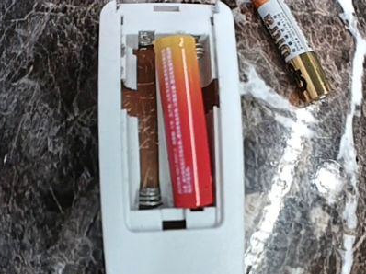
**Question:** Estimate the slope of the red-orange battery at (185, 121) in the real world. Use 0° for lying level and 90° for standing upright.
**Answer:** 3 degrees

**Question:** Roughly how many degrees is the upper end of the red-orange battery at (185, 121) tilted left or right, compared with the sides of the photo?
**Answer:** left by 7 degrees

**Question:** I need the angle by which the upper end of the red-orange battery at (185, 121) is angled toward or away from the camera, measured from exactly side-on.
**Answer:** away from the camera by 10 degrees

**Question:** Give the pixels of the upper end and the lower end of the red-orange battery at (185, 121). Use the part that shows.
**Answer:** (174, 35) and (195, 208)

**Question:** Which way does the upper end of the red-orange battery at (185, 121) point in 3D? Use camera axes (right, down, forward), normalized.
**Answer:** x=-0.11, y=-0.99, z=0.11

